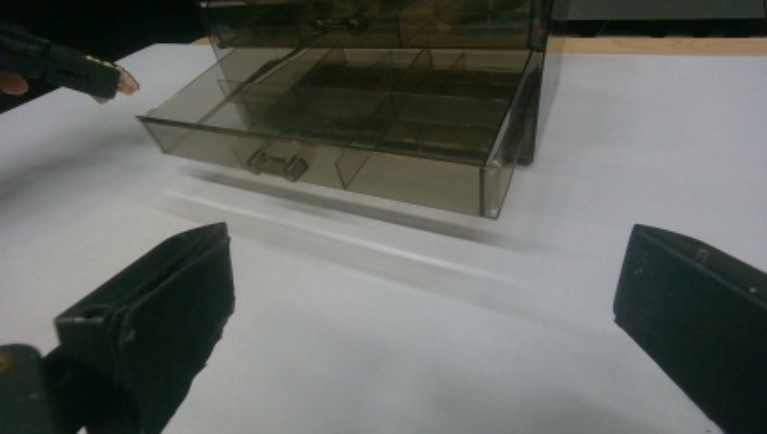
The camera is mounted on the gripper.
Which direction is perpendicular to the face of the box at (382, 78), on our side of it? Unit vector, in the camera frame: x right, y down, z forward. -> x=-0.42, y=0.61, z=-0.67
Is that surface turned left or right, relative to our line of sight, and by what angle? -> Left by 27°.
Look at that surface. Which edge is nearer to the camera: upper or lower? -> The upper edge.
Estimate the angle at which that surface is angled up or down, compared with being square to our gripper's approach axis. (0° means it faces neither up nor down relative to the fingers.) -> Down by 24°.
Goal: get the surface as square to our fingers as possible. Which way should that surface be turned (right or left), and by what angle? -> Turn it right by 27°.
